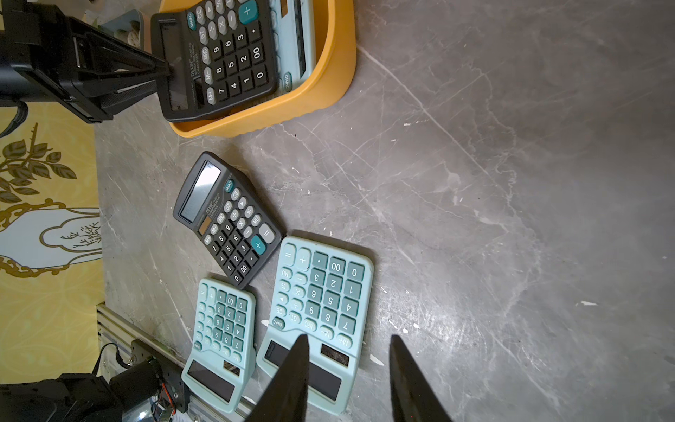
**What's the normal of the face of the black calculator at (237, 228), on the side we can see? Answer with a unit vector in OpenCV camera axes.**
(-0.40, 0.16, -0.90)

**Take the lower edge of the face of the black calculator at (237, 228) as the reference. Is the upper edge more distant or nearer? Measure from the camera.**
Nearer

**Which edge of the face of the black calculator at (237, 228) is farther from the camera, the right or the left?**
The left edge

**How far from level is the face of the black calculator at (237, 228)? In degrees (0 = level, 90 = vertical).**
8 degrees

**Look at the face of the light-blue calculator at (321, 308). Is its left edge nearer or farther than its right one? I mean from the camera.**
Farther

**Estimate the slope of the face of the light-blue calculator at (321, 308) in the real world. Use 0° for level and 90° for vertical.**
8 degrees

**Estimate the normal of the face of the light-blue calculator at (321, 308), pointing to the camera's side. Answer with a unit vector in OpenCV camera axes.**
(-0.46, -0.08, -0.89)

